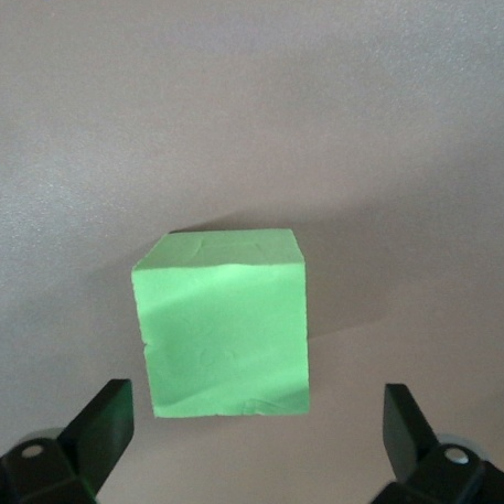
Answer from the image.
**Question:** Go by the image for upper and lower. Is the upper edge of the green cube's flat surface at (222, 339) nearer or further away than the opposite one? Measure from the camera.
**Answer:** nearer

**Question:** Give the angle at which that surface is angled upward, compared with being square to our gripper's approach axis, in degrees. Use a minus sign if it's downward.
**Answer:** -9

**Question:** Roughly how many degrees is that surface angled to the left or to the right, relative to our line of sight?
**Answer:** 5° to the left

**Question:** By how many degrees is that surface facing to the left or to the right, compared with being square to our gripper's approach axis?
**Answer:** 3° to the right

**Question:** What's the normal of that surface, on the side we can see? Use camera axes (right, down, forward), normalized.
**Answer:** [-0.02, 0.26, -0.97]

